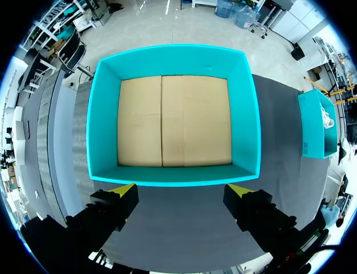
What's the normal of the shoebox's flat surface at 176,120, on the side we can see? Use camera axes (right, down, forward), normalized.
x=0.00, y=-0.03, z=-1.00
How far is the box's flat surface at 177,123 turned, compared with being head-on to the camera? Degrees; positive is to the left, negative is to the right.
1
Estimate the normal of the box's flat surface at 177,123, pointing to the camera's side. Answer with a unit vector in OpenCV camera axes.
x=0.00, y=-0.03, z=-1.00
